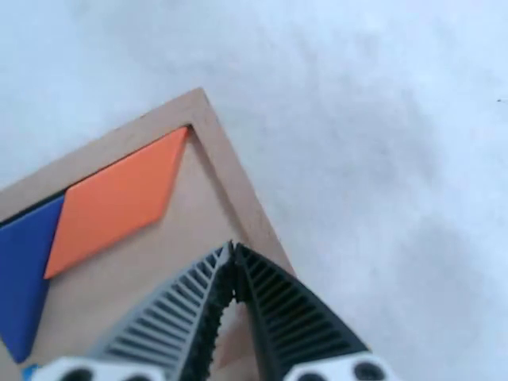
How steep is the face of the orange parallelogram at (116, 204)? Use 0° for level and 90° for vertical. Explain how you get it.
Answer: Normal (right, down, forward): (0.09, 0.16, -0.98)
Up: (0.06, 0.17, -0.98)
Result: 2°
